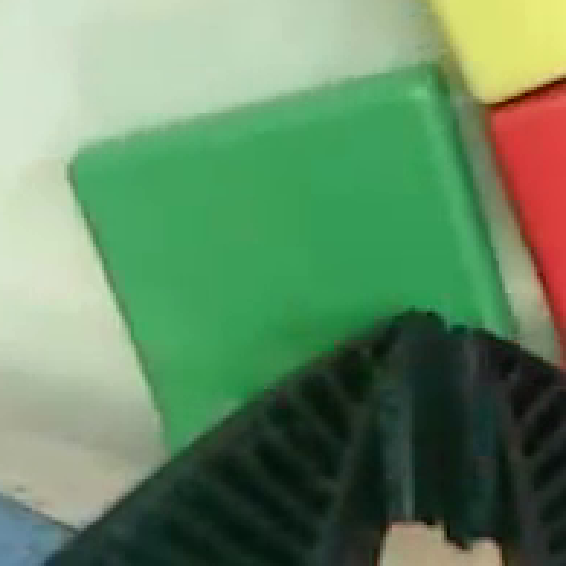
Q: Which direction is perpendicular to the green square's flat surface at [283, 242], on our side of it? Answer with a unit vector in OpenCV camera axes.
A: x=-0.23, y=0.37, z=-0.90
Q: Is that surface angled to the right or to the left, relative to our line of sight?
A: left
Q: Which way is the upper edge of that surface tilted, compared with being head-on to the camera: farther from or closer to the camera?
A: closer
